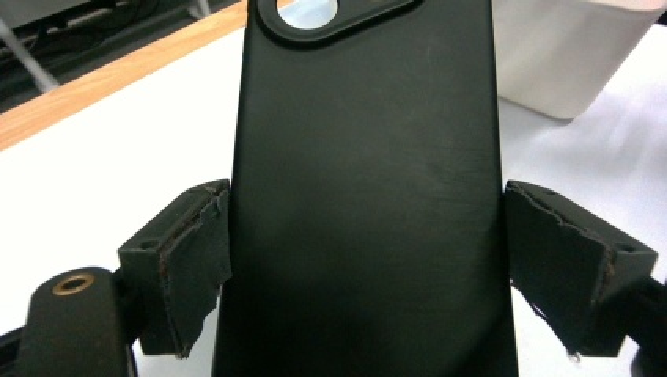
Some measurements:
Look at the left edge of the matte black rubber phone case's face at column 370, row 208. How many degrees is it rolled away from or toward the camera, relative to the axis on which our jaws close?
Toward the camera by 2°
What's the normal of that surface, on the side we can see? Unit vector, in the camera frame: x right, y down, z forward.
x=0.03, y=-0.18, z=-0.98
